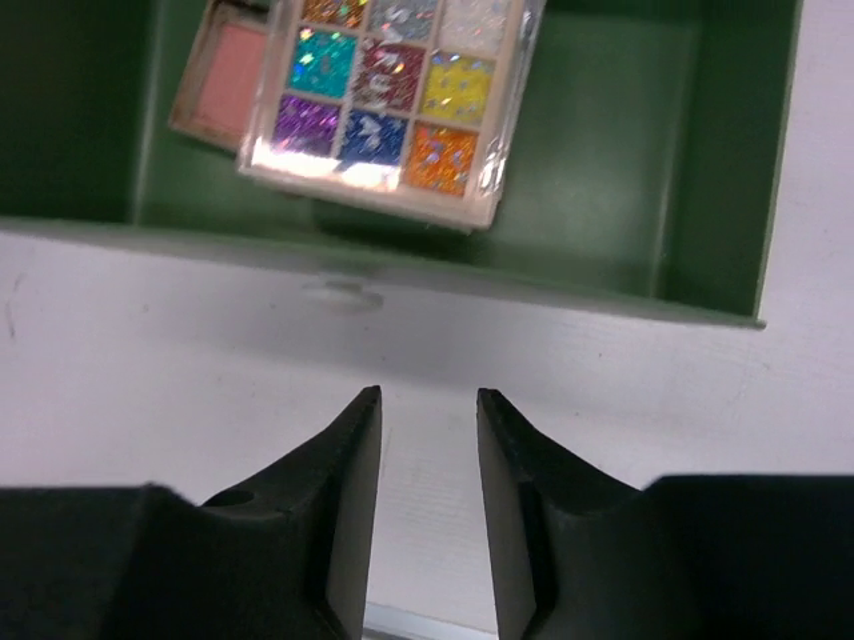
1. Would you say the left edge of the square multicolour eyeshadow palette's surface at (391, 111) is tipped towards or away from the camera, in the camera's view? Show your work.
Normal (right, down, forward): [-0.13, 0.00, -0.99]
Result: Away
